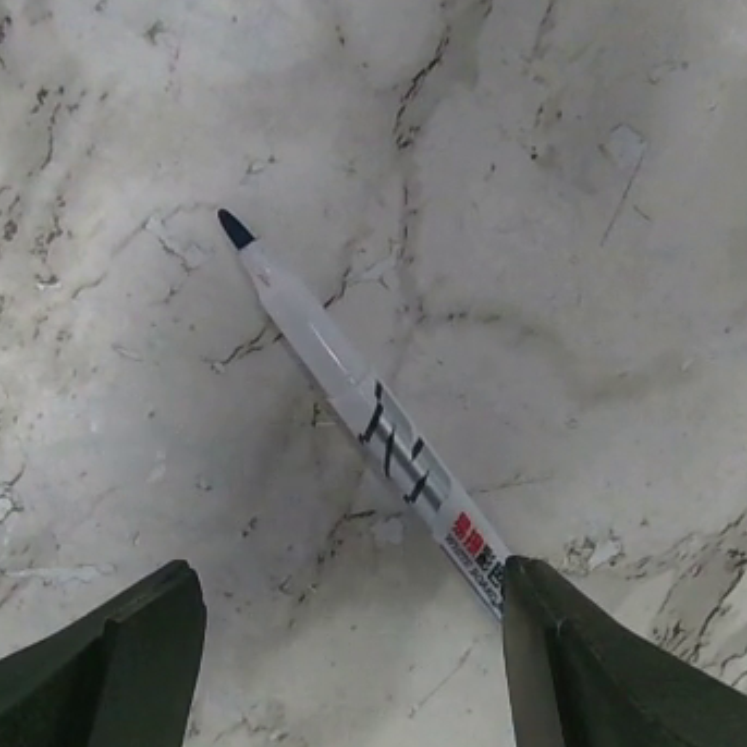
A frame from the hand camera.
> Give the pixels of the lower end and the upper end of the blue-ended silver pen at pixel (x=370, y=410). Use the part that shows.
(x=515, y=604) and (x=220, y=210)
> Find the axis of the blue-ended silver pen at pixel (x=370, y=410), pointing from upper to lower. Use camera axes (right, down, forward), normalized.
[0.57, 0.78, 0.27]
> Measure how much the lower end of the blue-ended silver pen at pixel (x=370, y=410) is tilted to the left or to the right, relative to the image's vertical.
right by 37 deg
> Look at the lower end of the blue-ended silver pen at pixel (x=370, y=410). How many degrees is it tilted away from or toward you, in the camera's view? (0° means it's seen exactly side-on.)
away by 19 deg
